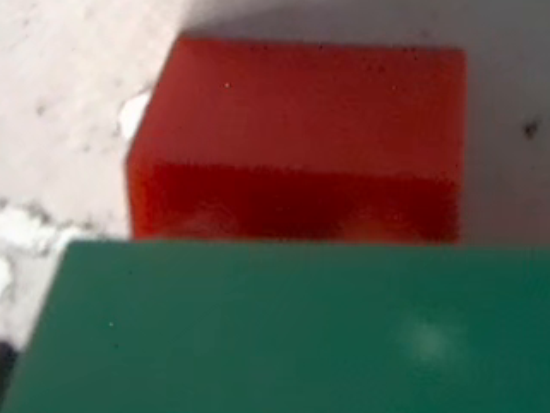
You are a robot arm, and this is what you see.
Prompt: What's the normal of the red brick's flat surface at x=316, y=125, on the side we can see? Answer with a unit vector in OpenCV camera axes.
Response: (0.01, -0.80, -0.60)

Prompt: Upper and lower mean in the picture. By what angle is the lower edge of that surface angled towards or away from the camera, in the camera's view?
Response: 56 deg towards the camera

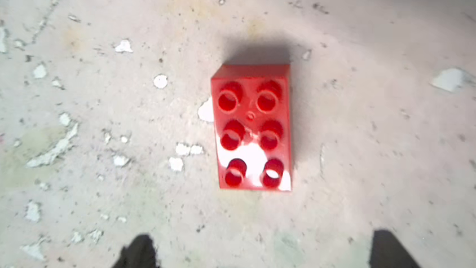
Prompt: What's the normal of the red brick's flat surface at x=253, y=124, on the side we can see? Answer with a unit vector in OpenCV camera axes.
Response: (-0.15, 0.38, -0.91)

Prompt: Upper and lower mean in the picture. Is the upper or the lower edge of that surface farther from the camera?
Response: The lower edge

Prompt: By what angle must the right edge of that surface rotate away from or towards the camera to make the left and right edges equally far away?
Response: Turn it 7 deg away from the camera

